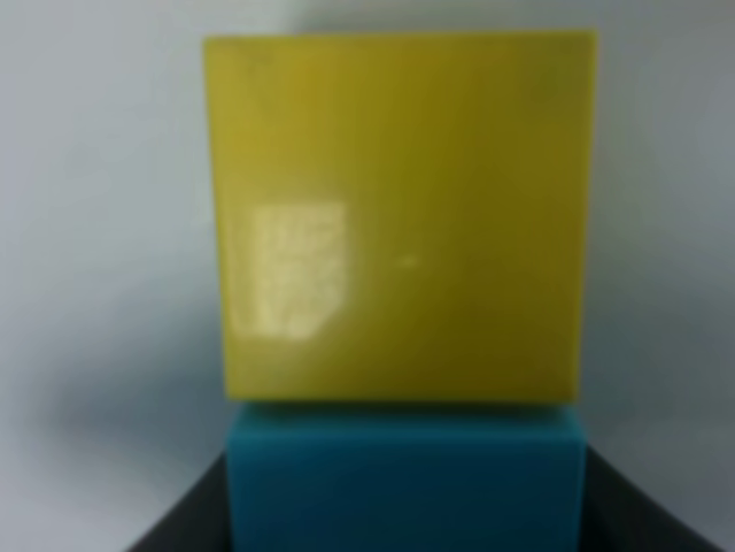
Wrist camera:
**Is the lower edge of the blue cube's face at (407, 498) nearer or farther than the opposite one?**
farther

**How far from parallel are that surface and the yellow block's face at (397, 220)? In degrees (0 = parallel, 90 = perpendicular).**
6 deg

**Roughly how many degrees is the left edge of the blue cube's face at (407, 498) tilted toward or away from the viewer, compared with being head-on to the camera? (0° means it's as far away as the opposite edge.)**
0 deg

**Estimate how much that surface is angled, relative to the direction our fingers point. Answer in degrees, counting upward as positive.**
15

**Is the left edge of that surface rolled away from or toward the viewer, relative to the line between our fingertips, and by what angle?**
3 deg away from the viewer

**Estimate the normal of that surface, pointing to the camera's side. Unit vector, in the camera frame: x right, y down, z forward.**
(-0.05, 0.13, -0.99)

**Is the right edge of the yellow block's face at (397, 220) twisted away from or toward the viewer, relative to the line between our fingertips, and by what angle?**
5 deg toward the viewer

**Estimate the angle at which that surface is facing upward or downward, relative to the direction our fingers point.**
9 deg upward

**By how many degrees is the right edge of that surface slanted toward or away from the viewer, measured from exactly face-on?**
2 deg toward the viewer

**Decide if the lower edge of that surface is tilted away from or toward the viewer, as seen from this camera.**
away from the viewer

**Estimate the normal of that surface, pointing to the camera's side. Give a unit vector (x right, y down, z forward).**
(-0.08, 0.23, -0.97)

